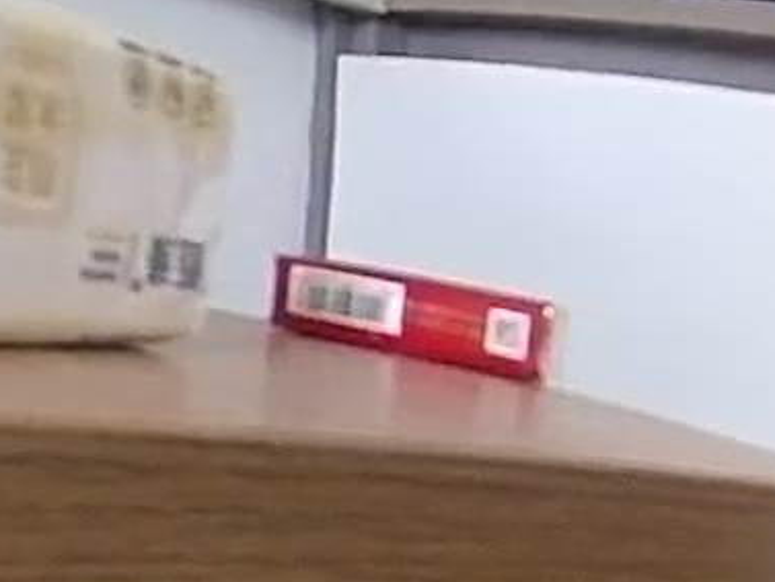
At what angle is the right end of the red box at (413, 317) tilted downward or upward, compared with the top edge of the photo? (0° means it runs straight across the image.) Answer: 11° down.
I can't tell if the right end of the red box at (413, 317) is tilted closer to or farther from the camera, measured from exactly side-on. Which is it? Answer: Closer.
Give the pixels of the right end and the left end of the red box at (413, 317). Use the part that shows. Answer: (552, 345) and (271, 292)
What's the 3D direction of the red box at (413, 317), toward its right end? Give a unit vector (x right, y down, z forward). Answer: x=0.96, y=0.13, z=-0.23
